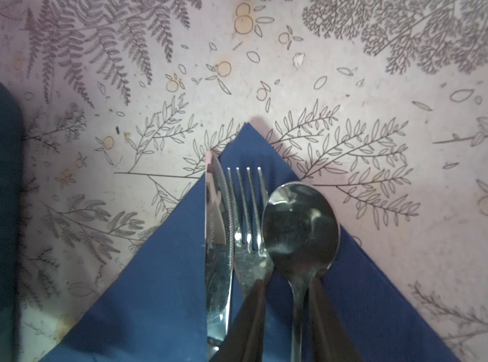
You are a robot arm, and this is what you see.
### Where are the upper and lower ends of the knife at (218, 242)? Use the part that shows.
(217, 151) and (220, 356)

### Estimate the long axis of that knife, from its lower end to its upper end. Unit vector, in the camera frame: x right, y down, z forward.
x=-0.02, y=-1.00, z=0.01

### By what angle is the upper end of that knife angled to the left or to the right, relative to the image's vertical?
To the left by 1°.

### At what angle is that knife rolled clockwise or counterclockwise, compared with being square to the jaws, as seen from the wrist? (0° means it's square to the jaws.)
Counterclockwise by 1°.

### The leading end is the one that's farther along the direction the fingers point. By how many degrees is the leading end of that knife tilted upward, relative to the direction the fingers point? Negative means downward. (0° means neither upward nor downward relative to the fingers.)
62

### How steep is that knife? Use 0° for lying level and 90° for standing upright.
0°.

